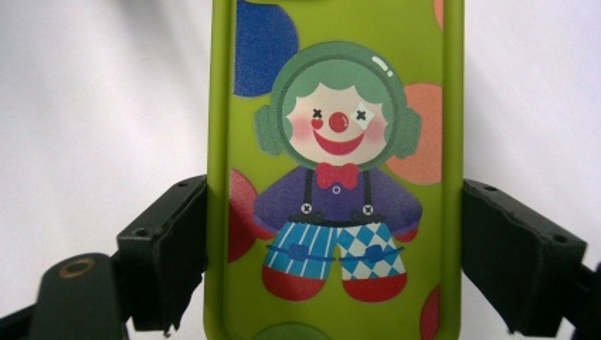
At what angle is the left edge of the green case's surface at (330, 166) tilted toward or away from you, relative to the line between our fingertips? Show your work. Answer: Normal (right, down, forward): [0.00, -0.05, -1.00]
Line between the fingertips: [1.00, 0.01, 0.01]
Result: 0°
